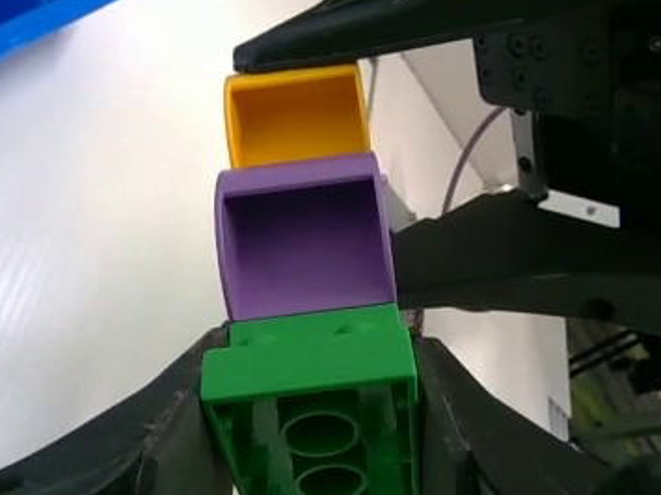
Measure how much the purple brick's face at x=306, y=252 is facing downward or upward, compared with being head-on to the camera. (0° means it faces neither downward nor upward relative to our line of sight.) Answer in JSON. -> {"direction": "up", "degrees": 17}
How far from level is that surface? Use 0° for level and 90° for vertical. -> 59°
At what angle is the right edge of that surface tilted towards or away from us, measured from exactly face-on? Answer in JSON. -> {"direction": "towards", "degrees": 4}
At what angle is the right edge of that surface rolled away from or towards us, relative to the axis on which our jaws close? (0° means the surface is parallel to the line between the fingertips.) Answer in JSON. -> {"direction": "none", "degrees": 0}
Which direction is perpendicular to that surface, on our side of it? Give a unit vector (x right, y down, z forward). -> (-0.04, -0.30, -0.95)
